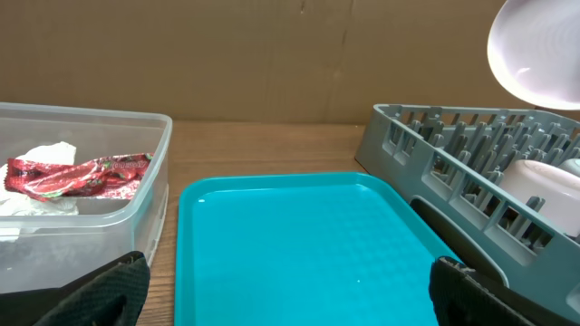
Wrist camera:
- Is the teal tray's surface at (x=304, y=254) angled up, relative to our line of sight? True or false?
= True
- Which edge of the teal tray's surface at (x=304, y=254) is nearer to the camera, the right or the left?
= The left edge
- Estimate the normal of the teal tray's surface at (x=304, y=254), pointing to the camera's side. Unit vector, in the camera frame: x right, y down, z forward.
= (0.15, -0.86, -0.49)
